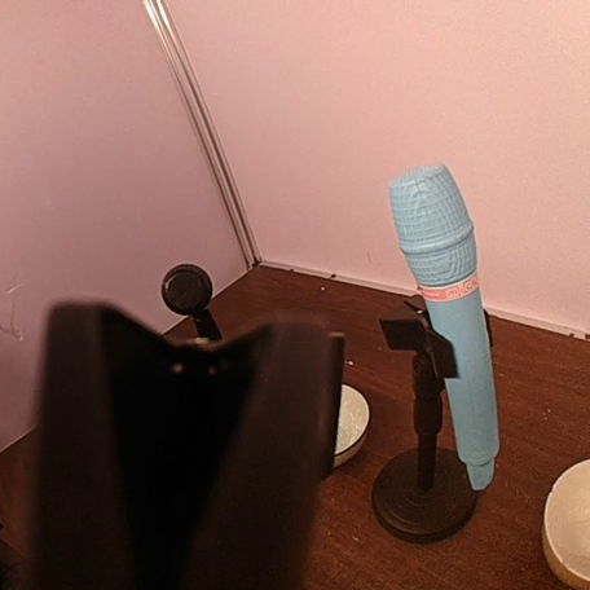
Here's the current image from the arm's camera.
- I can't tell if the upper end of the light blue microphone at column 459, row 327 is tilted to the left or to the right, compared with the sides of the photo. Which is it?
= to the left
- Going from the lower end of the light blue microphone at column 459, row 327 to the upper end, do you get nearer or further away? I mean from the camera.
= nearer
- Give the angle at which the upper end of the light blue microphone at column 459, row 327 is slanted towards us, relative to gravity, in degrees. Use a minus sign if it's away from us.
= -6
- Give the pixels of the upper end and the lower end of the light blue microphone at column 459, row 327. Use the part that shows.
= column 413, row 170 and column 483, row 489
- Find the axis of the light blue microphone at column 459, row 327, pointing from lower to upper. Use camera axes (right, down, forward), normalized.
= [-0.38, -0.86, -0.34]
